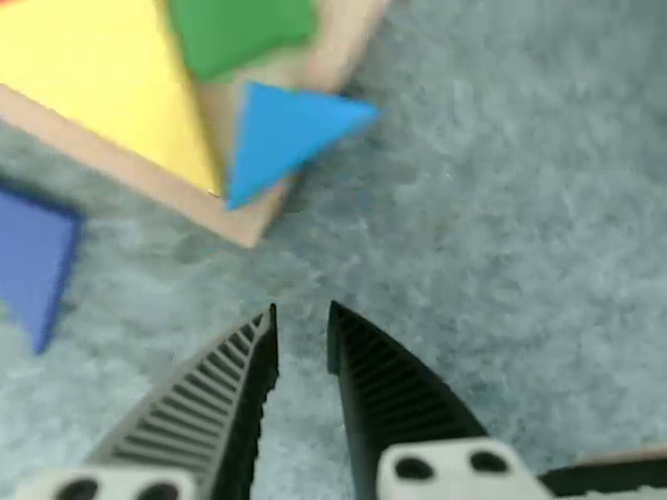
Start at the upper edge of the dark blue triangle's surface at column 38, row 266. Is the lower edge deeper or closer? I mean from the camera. deeper
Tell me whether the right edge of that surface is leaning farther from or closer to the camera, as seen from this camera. closer
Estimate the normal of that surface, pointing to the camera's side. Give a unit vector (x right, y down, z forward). [-0.10, 0.22, -0.97]
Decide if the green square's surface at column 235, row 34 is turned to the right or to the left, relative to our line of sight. left
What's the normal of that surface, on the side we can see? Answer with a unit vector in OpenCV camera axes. [-0.11, 0.23, -0.97]
